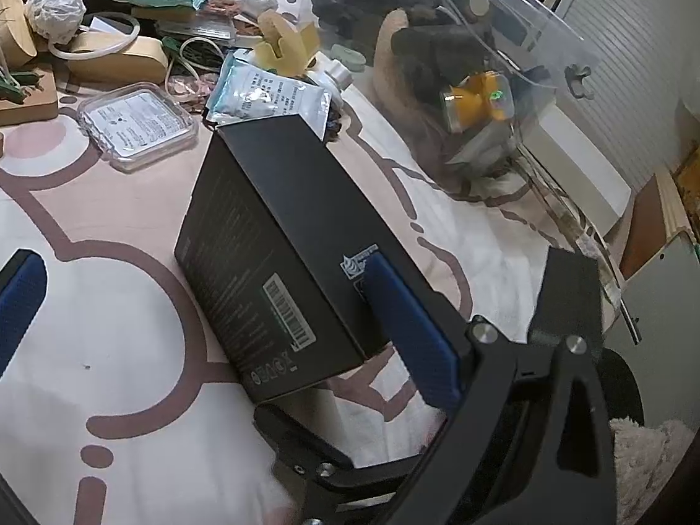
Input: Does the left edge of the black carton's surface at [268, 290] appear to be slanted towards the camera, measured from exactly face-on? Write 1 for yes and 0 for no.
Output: 0
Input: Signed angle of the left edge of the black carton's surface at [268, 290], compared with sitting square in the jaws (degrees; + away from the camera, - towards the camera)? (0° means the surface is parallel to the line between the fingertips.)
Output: 60
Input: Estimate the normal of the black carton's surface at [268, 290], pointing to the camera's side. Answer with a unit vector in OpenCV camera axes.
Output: x=-0.63, y=0.33, z=-0.71
